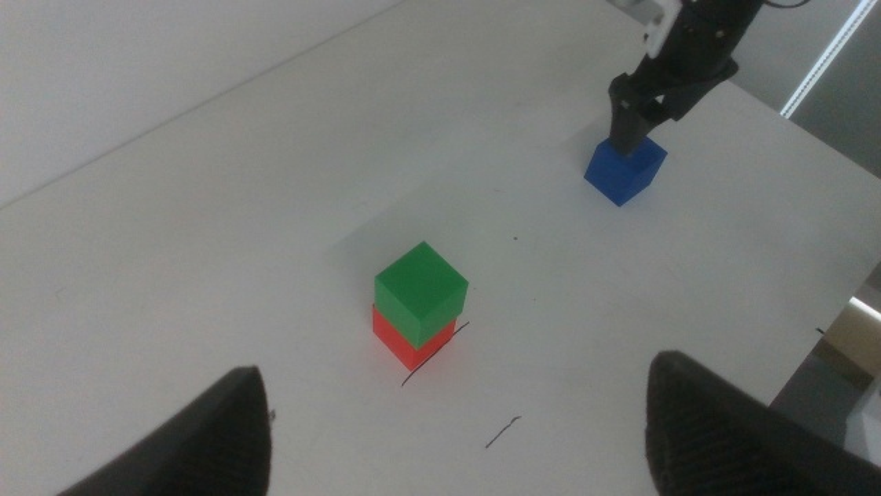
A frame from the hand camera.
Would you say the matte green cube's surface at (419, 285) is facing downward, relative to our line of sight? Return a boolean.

False

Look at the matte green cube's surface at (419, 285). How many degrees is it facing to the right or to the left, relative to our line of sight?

2 degrees right

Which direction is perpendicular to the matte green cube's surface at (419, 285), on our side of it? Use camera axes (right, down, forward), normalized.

x=0.06, y=-0.43, z=-0.90

